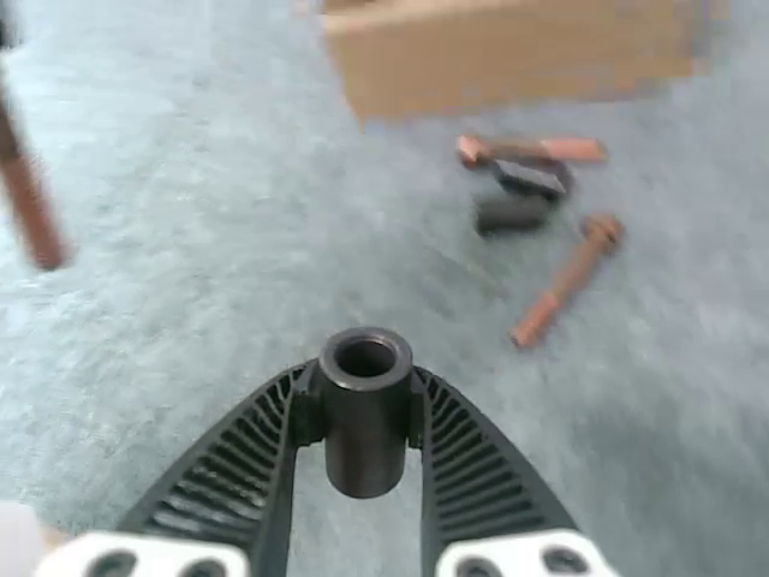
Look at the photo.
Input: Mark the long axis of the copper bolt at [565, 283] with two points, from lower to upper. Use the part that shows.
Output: [517, 345] and [617, 217]
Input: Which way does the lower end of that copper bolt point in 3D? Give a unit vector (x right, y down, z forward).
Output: [-0.64, 0.75, -0.17]
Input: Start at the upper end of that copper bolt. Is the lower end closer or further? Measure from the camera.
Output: closer
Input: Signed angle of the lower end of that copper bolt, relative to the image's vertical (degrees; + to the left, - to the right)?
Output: 38
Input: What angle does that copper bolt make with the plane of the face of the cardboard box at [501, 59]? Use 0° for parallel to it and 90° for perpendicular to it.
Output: 51°
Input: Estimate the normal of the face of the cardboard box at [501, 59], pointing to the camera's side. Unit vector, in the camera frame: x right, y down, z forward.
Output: [-0.06, 0.88, -0.47]
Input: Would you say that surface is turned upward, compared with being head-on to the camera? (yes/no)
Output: no
